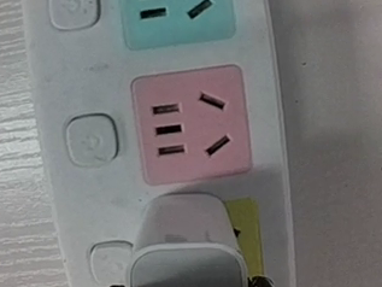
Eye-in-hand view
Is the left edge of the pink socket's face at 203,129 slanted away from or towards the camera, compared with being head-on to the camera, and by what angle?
Towards the camera by 3°.

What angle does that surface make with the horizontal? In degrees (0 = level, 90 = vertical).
2°.

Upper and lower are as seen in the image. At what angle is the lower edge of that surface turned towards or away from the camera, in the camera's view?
Away from the camera by 7°.

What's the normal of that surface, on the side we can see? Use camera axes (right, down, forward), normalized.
x=0.03, y=0.16, z=-0.99

